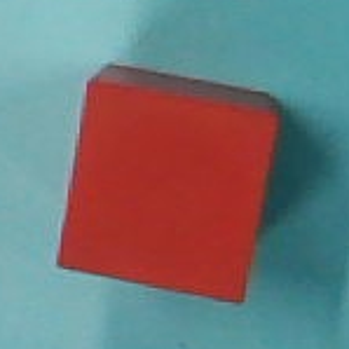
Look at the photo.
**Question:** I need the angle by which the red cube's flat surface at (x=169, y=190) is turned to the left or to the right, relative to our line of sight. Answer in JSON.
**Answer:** {"direction": "left", "degrees": 1}

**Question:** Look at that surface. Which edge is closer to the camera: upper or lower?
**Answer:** upper

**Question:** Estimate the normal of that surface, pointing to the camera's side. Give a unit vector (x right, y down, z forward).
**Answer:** x=-0.01, y=0.16, z=-0.99

